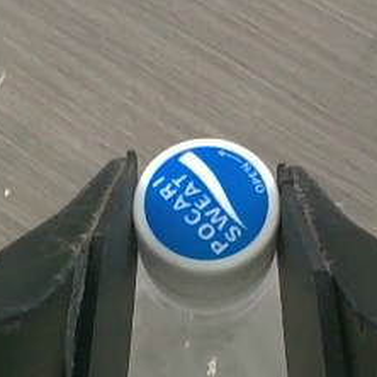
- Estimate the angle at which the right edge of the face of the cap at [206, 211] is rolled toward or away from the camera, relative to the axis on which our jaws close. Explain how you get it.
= Normal (right, down, forward): (0.02, -0.44, -0.90)
Line between the fingertips: (1.00, 0.01, -0.05)
Result: 3 degrees away
